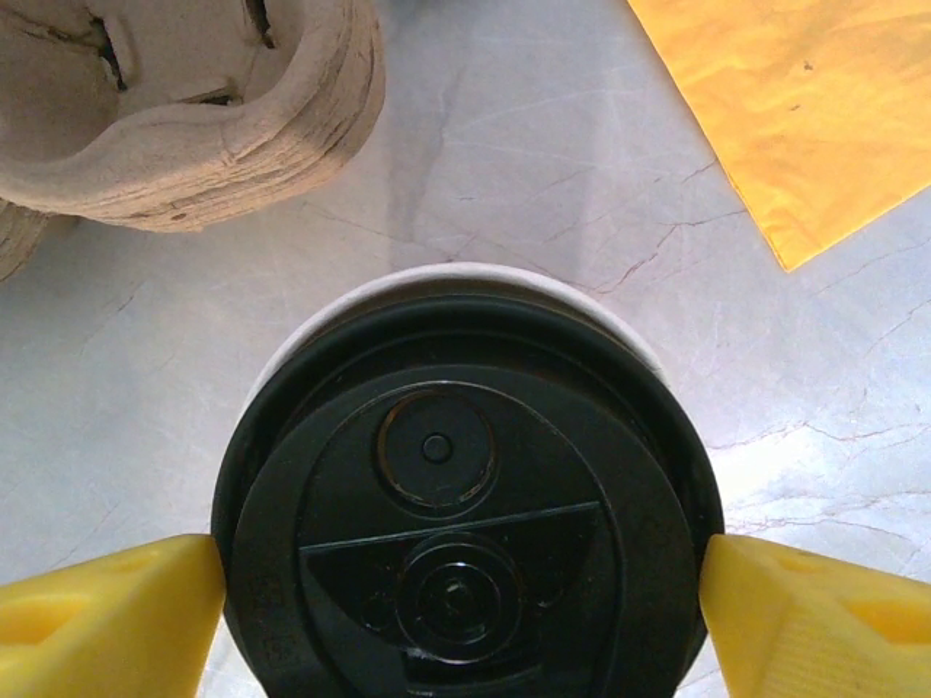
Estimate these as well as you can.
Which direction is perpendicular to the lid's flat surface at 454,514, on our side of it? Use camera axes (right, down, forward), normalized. x=-0.05, y=0.09, z=-1.00
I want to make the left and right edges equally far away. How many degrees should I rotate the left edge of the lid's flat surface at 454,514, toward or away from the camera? turn it toward the camera by 4 deg
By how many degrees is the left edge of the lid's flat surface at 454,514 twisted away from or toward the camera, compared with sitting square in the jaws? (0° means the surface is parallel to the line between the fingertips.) away from the camera by 3 deg
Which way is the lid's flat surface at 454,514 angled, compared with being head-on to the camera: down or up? down
